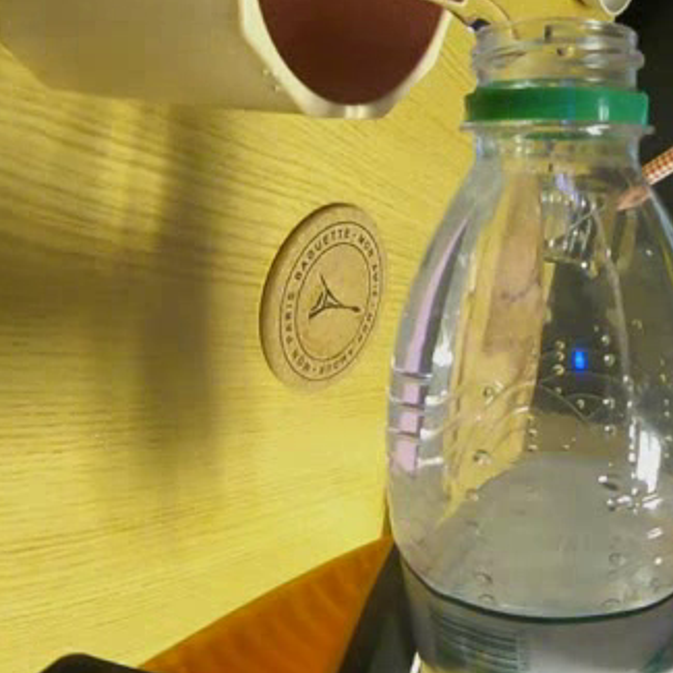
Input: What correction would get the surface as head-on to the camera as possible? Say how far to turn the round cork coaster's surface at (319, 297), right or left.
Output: Turn it left by 52°.
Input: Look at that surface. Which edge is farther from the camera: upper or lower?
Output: The lower edge.
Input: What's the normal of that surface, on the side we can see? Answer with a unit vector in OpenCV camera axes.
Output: x=0.80, y=0.15, z=-0.59
